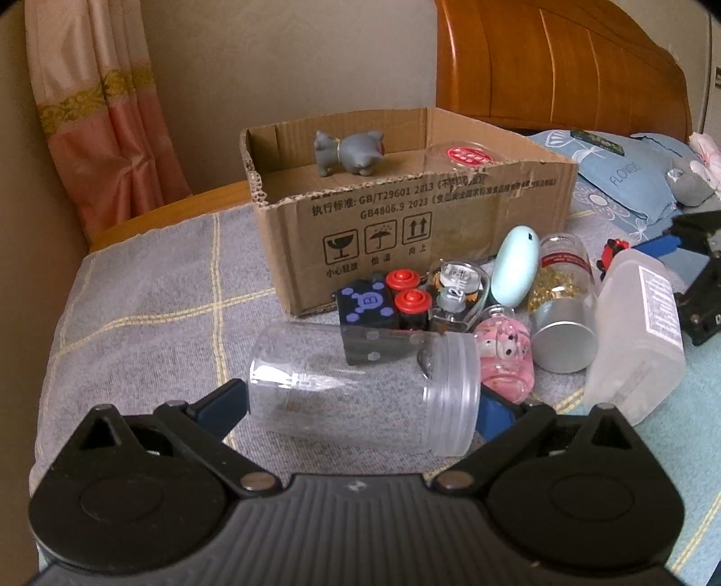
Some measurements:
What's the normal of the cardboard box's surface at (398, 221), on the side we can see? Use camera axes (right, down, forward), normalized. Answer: x=0.38, y=0.59, z=-0.71
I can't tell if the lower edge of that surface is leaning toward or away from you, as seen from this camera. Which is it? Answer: Away
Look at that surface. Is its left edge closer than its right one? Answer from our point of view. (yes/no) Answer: Yes
